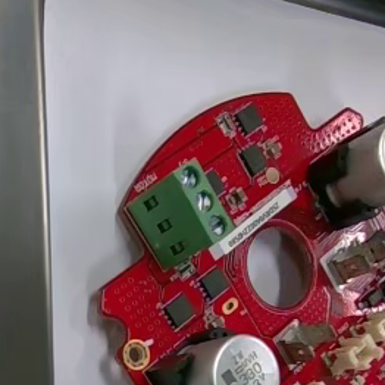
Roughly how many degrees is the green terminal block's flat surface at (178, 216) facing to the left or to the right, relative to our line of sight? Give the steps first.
Normal (right, down, forward): [-0.12, 0.11, -0.99]
Result: To the left by 8 deg
